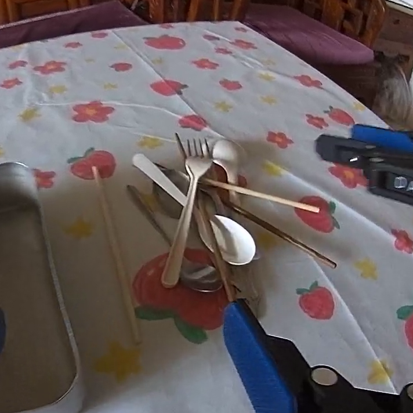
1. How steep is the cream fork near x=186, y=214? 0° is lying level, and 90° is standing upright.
17°
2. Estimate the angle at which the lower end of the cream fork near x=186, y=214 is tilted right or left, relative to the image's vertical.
13° left
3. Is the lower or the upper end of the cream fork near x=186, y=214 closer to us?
lower
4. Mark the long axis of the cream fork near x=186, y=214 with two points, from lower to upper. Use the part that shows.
x=168, y=287 and x=203, y=139
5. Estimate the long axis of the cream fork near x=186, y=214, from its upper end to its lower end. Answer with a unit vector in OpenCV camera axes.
[-0.18, 0.87, -0.46]
